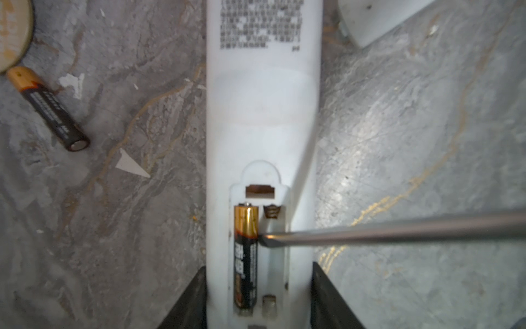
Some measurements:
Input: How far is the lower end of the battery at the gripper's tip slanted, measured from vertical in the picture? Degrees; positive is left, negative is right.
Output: 1
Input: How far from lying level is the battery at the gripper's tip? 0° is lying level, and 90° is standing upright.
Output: 1 degree
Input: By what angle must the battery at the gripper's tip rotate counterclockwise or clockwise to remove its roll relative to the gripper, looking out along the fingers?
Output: Turn it counterclockwise by 2 degrees
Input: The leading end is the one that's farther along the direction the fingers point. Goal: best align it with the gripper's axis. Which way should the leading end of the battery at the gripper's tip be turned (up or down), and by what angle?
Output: Turn it down by 65 degrees
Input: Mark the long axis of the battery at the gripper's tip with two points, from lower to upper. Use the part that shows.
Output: (244, 315) and (247, 203)
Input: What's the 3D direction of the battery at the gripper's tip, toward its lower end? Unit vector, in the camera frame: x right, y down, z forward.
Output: [-0.03, 1.00, 0.01]
